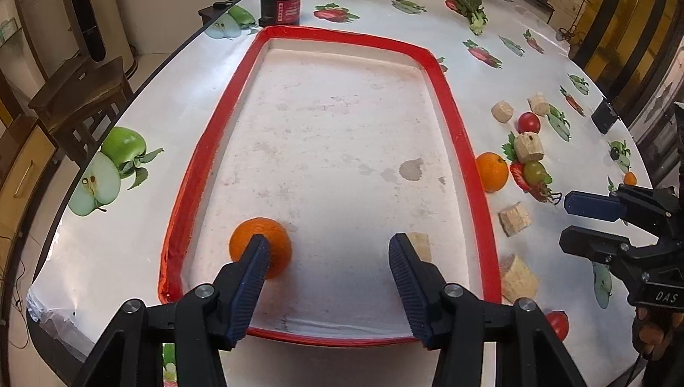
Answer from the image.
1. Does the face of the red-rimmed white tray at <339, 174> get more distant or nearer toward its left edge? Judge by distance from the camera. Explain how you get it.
Normal (right, down, forward): x=0.15, y=-0.49, z=-0.86
Result: Nearer
